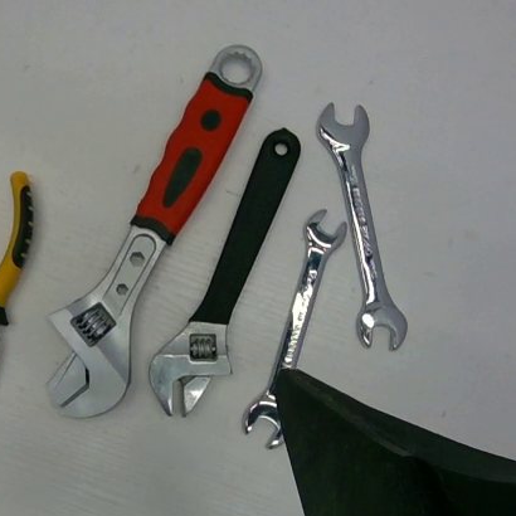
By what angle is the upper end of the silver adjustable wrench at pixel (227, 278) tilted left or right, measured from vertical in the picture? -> Right by 23 deg.
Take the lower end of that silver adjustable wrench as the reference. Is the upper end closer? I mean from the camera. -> No.
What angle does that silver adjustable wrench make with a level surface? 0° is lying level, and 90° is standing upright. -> 2 deg.
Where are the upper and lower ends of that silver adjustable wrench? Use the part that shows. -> (288, 130) and (169, 415)
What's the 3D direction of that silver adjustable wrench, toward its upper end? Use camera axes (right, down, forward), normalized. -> x=0.36, y=-0.90, z=0.25
